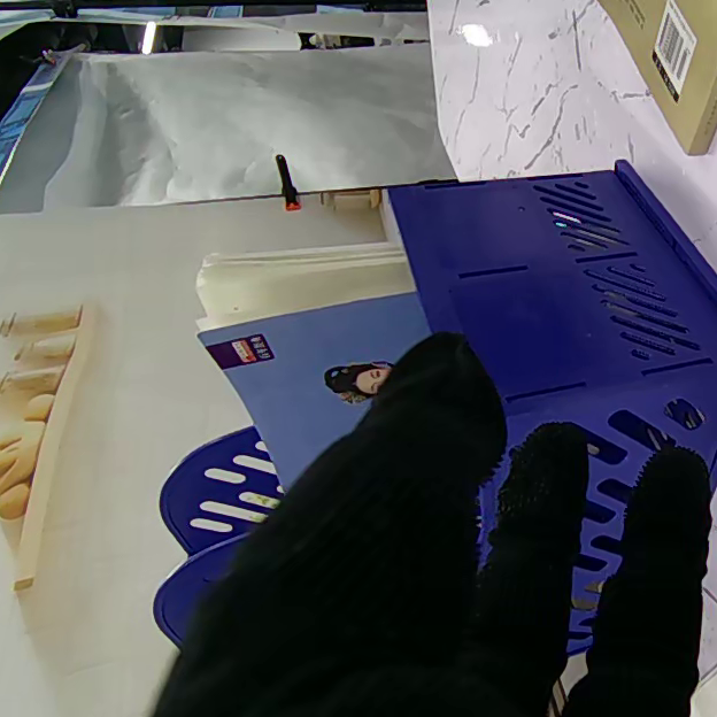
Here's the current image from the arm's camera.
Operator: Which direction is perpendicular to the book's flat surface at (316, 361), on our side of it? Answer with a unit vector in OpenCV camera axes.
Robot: x=0.12, y=0.77, z=-0.62
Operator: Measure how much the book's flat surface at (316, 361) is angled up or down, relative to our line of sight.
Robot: 51° down
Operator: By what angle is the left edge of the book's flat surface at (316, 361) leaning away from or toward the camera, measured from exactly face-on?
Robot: 8° toward
